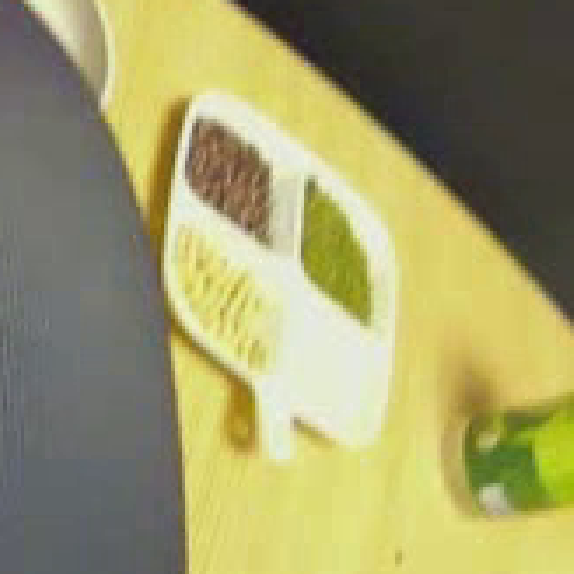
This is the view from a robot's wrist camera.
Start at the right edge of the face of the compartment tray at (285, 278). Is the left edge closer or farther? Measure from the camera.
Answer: Closer
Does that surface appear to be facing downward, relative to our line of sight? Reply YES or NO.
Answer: NO
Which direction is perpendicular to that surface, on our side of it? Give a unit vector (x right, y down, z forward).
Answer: (0.72, -0.36, -0.59)
